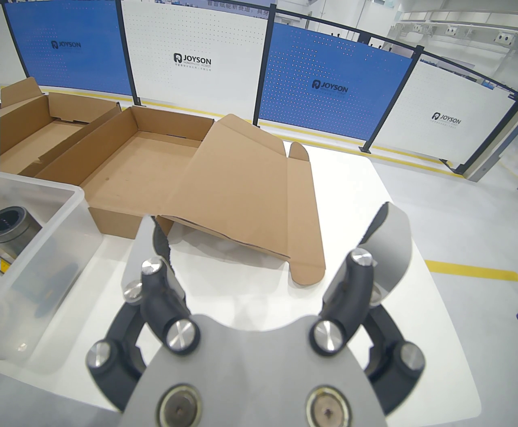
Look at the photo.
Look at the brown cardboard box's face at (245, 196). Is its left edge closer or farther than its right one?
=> Closer.
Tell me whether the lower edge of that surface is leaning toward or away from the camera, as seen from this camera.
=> Toward the camera.
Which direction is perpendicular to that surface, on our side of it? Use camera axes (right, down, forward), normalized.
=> x=0.42, y=-0.58, z=-0.70
